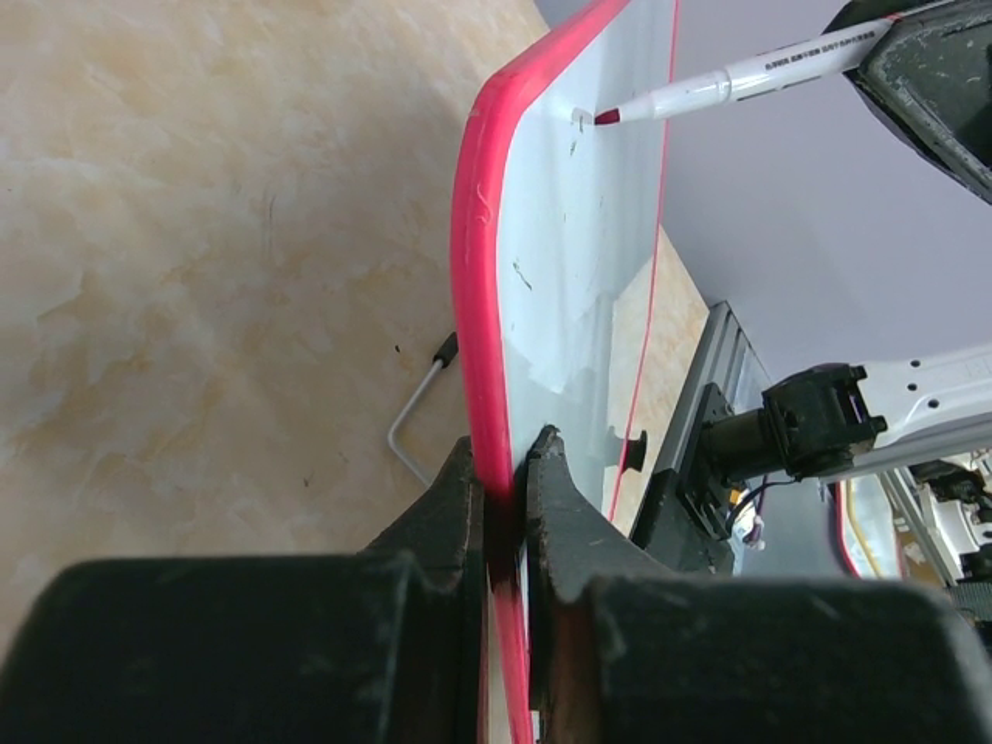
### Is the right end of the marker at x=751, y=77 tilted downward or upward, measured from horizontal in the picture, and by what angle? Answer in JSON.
{"direction": "up", "degrees": 17}

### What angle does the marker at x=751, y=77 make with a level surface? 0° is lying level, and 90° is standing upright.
54 deg

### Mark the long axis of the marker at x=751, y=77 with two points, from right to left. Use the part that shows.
x=949, y=15 and x=595, y=124

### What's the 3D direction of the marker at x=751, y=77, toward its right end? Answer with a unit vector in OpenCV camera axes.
x=0.96, y=-0.29, z=-0.02

